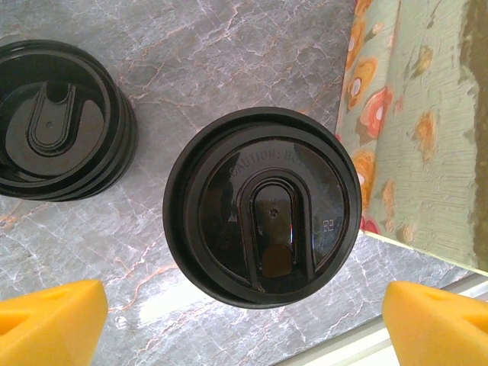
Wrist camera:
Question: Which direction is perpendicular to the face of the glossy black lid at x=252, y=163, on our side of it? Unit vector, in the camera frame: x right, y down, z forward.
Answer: (0.18, 0.04, -0.98)

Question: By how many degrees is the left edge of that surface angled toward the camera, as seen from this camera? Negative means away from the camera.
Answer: 12

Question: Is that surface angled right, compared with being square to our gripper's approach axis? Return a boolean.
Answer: True

